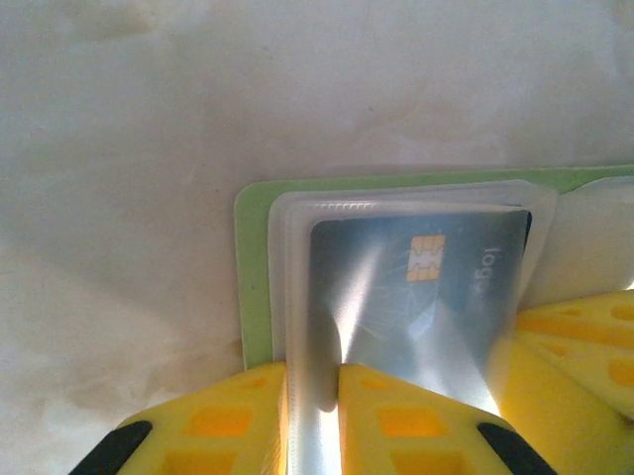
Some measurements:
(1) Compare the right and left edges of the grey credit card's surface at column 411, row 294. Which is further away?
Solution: right
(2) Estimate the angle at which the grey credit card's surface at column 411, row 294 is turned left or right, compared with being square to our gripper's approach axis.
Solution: right by 13°
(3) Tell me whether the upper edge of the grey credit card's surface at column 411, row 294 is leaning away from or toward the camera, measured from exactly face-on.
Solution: toward
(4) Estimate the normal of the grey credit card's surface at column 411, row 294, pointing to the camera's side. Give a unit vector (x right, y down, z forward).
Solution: x=0.23, y=0.26, z=-0.94
